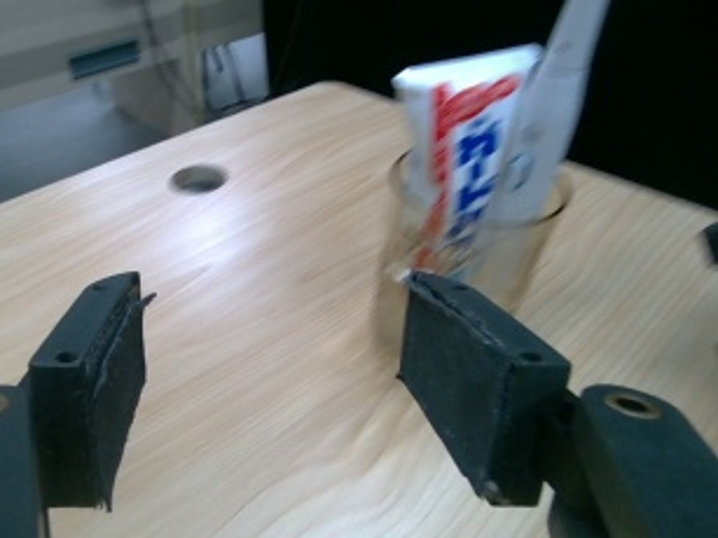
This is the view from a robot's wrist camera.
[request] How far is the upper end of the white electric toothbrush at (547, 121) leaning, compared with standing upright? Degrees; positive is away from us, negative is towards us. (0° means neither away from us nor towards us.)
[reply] 9
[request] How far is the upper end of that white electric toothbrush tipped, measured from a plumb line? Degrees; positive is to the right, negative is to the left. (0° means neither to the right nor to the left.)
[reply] -3
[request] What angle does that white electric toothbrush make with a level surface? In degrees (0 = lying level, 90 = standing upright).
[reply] 80 deg
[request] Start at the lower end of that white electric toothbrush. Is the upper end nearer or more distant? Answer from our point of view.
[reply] nearer
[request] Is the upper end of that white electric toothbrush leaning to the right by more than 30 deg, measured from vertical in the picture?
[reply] no
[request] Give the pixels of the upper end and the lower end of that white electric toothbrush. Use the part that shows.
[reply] (586, 0) and (514, 224)
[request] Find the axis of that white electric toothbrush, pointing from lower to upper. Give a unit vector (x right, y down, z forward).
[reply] (0.13, -0.86, -0.50)
